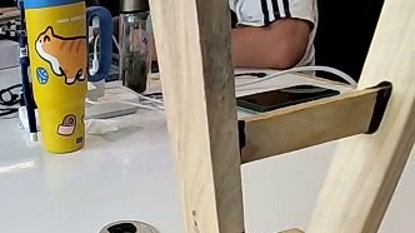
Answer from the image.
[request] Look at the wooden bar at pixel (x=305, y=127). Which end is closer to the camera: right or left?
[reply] Left.
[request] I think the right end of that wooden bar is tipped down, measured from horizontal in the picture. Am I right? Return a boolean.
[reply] False
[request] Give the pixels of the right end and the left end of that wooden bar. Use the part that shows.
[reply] (x=383, y=106) and (x=238, y=145)
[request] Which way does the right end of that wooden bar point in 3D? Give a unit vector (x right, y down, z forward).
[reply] (0.79, -0.15, 0.60)
